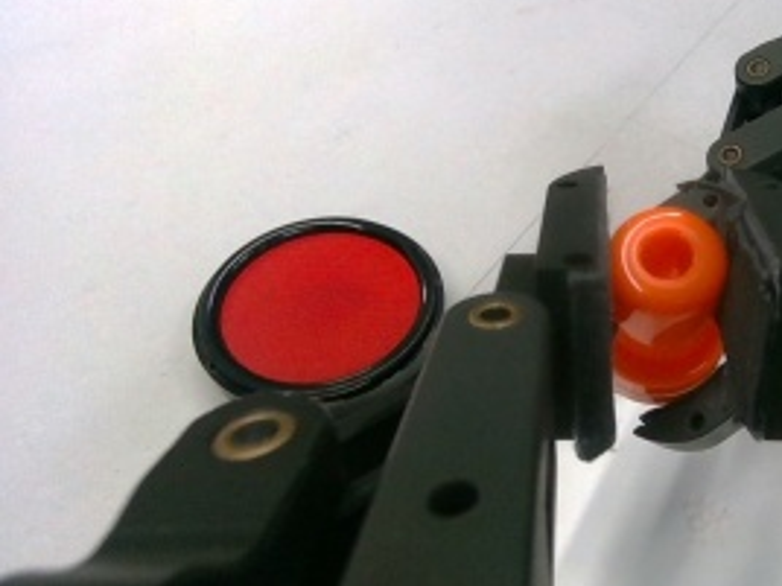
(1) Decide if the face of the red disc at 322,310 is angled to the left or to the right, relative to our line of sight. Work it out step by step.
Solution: Normal (right, down, forward): (-0.12, -0.60, -0.79)
Result: Left.
